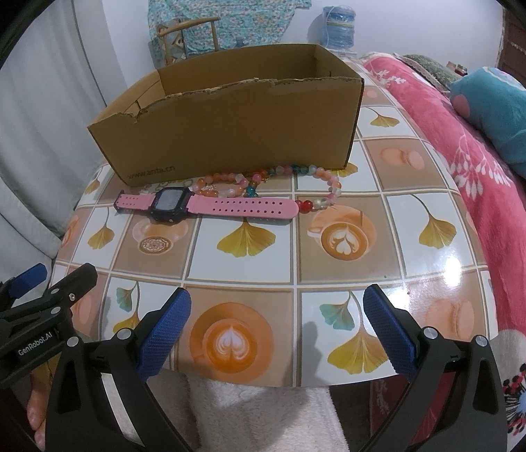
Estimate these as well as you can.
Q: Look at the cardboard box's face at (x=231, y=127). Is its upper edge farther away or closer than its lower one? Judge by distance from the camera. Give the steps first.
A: Normal (right, down, forward): (-0.02, 0.84, -0.54)
Result: Closer.
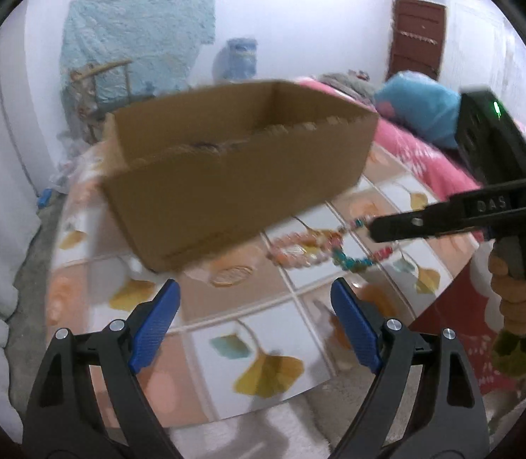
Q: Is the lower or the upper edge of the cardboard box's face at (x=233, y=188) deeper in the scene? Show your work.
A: Normal (right, down, forward): (0.54, 0.66, -0.52)
Result: The lower edge.
